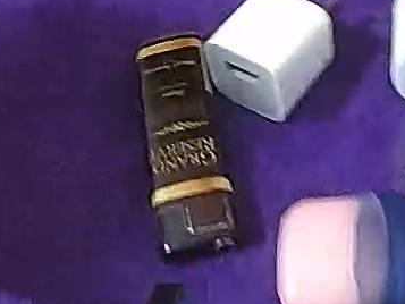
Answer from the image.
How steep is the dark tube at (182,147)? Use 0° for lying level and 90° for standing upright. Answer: 1 deg
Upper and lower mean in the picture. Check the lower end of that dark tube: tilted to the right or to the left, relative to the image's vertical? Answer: right
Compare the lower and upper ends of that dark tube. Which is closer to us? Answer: lower
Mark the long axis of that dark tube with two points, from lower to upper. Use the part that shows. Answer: (202,256) and (165,38)
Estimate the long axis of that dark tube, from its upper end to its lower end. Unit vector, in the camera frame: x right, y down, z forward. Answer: x=0.16, y=0.80, z=-0.58
